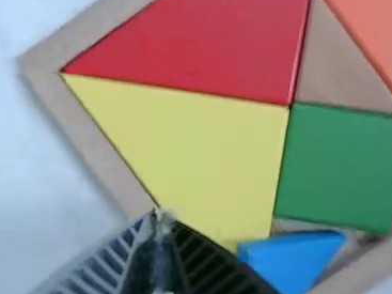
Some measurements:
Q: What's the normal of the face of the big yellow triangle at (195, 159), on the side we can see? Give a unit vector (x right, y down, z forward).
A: [0.00, 0.10, -1.00]
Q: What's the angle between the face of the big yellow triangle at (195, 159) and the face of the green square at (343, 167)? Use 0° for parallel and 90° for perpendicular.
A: 1 degree
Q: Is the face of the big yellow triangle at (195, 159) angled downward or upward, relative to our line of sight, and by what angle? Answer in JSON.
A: {"direction": "down", "degrees": 7}
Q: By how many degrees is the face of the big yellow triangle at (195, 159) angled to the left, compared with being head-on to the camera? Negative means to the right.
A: 0
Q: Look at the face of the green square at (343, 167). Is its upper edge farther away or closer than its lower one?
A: Closer
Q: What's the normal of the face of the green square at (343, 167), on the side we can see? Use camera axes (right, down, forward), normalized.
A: [0.02, 0.10, -0.99]
